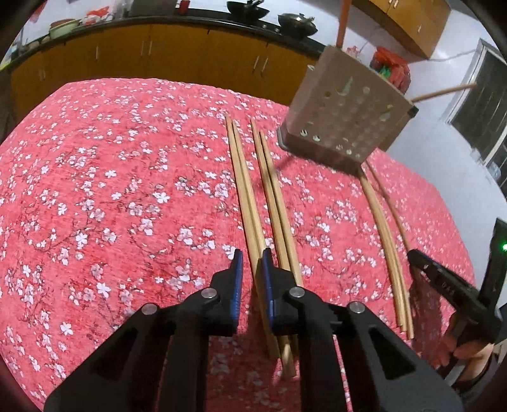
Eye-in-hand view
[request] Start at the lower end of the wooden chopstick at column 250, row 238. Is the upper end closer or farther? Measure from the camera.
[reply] Farther.
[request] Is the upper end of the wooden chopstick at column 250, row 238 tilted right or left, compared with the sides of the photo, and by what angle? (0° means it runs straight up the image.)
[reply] Left by 10 deg.
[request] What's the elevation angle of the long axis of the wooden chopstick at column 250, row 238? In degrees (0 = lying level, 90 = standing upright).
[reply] 0 deg.
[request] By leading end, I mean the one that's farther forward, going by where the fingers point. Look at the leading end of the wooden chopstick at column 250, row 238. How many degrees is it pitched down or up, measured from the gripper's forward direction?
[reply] Up by 40 deg.
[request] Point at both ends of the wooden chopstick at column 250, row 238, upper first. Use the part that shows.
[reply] column 229, row 115 and column 273, row 359
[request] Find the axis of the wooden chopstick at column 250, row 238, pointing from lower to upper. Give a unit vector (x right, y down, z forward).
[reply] [-0.17, -0.81, 0.56]
